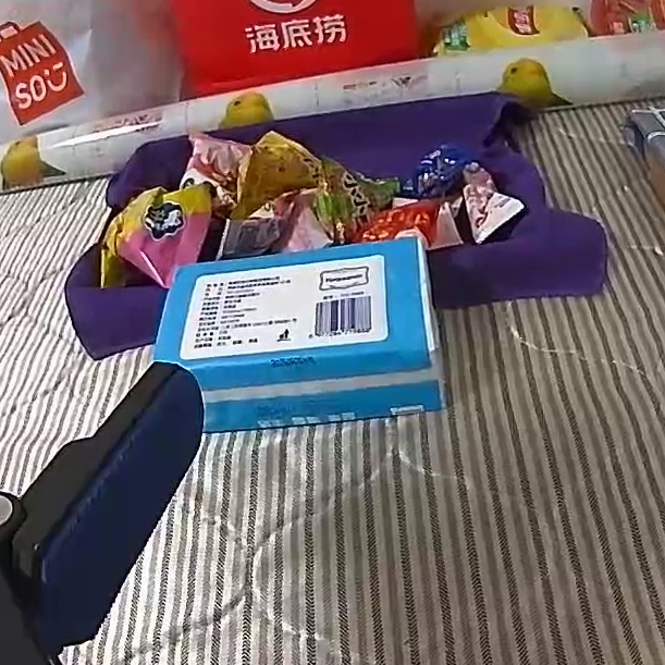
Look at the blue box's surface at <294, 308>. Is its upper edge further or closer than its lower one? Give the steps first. Normal (right, down, forward): (-0.21, -0.64, -0.74)
Result: further
